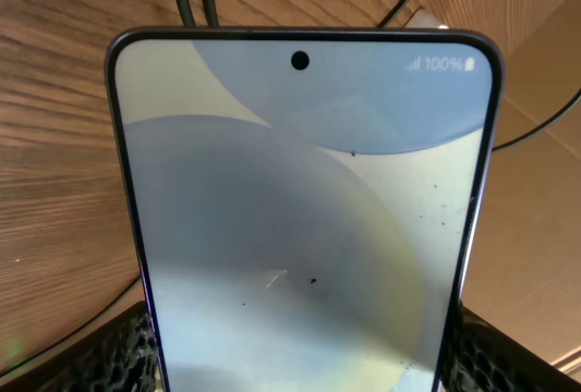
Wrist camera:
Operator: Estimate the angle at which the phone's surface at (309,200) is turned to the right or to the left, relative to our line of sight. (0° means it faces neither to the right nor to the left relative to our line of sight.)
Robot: Left by 2°
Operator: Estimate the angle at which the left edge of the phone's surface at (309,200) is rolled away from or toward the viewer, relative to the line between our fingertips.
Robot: Away by 2°
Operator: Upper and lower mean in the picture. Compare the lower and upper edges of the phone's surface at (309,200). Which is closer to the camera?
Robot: Upper
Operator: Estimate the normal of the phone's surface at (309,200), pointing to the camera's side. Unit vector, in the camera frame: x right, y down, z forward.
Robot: [-0.08, 0.36, -0.93]
